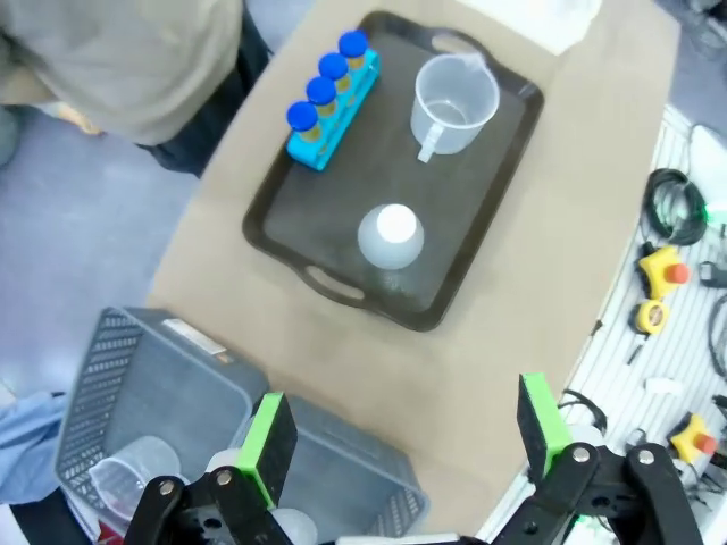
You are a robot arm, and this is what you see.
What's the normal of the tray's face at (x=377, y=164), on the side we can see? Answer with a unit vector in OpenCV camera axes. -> [-0.02, -0.02, -1.00]
